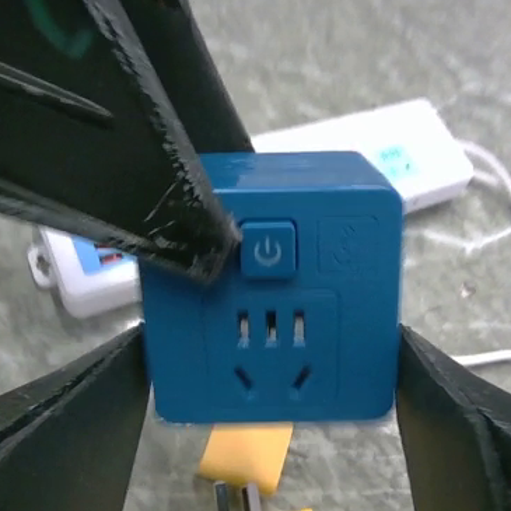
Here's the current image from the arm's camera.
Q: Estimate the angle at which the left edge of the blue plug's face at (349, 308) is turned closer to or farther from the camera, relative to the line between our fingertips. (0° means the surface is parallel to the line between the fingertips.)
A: 3 degrees closer.
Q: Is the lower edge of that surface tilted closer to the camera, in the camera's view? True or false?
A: False.
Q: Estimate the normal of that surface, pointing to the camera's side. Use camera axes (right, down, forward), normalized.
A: (-0.02, 0.29, -0.96)
